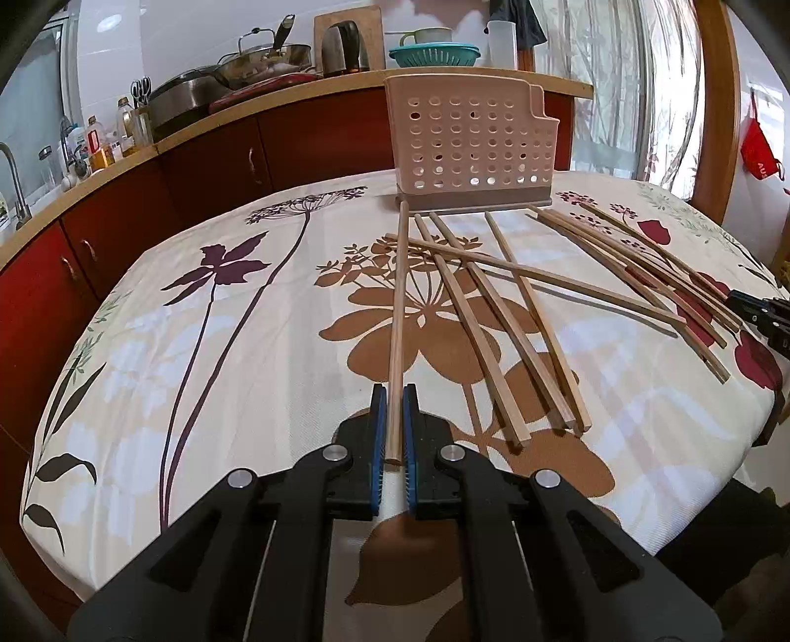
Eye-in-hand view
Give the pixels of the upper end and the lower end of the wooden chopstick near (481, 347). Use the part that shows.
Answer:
(433, 249) and (523, 446)
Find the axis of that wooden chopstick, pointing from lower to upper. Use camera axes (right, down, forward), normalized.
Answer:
[-0.13, -0.64, 0.76]
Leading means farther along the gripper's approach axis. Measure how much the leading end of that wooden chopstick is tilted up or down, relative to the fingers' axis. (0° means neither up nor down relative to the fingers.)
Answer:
Up by 24 degrees.
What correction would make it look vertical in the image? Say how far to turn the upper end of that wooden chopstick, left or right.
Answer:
Turn it right by 24 degrees.
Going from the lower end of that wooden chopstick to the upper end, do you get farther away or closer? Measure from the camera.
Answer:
Farther away.
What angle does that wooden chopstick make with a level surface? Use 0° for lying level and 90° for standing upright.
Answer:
2 degrees.
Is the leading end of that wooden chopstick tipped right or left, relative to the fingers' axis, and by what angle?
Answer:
Left by 8 degrees.
